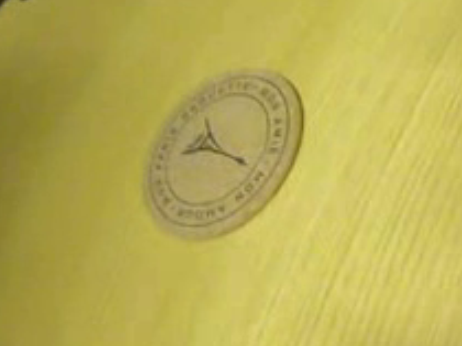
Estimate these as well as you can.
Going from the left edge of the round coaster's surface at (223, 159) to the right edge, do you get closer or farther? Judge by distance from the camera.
Closer.
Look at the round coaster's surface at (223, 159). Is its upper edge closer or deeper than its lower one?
Deeper.
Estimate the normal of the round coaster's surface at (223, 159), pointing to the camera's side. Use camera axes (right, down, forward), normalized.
x=-0.55, y=-0.46, z=-0.70
